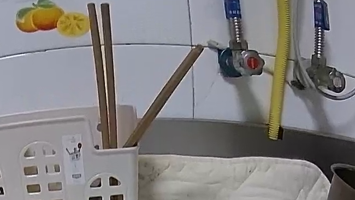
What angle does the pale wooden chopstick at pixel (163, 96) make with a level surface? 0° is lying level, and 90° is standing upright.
53°
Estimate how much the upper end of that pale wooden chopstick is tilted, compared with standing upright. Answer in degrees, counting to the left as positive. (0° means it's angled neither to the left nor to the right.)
-34
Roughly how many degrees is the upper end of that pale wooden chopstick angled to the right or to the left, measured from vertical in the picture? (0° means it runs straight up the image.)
To the right by 35°
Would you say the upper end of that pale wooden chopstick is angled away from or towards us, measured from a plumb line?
Towards us
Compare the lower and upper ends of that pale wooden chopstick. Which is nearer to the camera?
The upper end
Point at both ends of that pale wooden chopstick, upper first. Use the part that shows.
(201, 44) and (126, 149)
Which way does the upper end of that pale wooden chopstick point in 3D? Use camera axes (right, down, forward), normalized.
x=0.56, y=-0.77, z=-0.32
